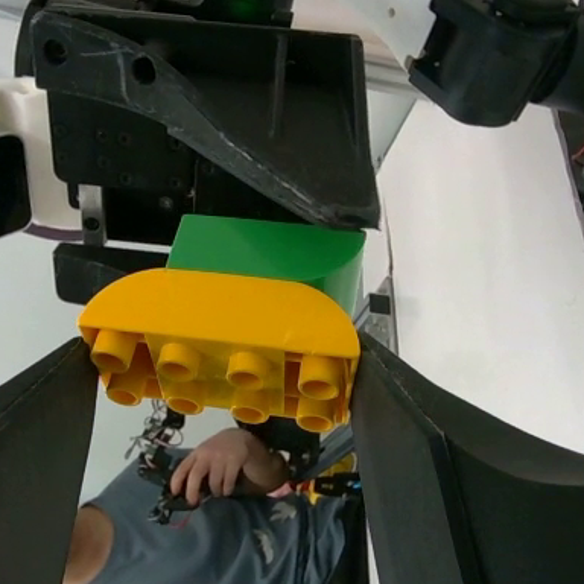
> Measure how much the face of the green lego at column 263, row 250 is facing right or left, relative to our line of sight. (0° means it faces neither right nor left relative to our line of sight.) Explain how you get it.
Normal (right, down, forward): x=0.07, y=-0.71, z=-0.70
Result: 3 degrees right
